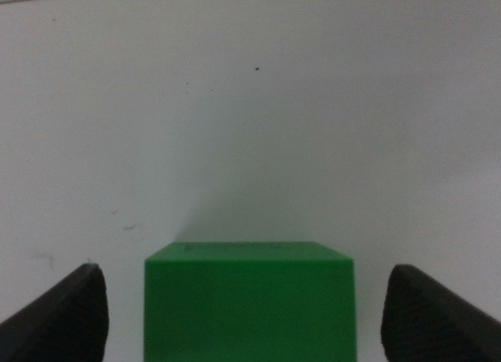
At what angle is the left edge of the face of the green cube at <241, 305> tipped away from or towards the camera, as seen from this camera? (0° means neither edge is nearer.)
Towards by 3°
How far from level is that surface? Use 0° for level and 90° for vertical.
1°
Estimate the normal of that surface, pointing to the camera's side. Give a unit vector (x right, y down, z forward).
(0.08, -0.10, -0.99)
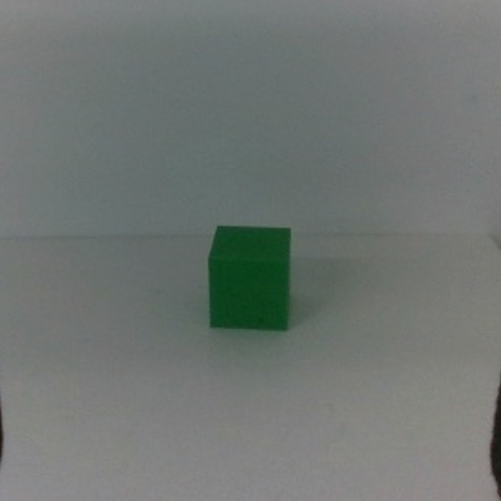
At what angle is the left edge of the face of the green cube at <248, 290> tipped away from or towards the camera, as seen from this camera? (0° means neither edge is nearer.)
Away by 4°
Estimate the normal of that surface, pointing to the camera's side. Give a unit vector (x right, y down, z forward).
(-0.06, 0.43, -0.90)
